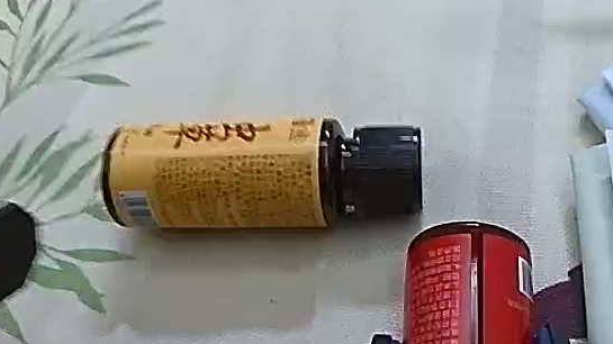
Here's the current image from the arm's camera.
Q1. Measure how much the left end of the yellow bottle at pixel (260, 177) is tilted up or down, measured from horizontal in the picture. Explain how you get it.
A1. Ends: left (100, 178); right (422, 177)
Result: 0°

